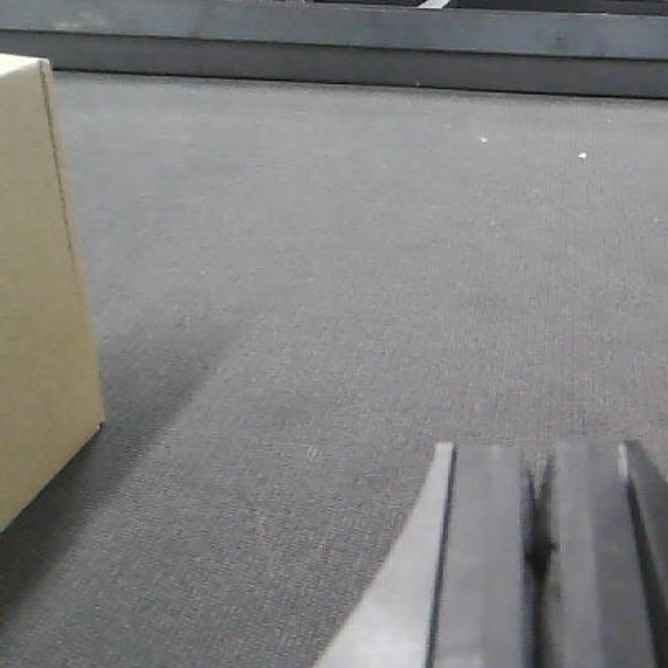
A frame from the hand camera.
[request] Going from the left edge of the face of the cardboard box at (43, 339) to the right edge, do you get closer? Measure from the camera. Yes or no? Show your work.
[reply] Normal (right, down, forward): x=0.96, y=0.10, z=-0.26
Result: no
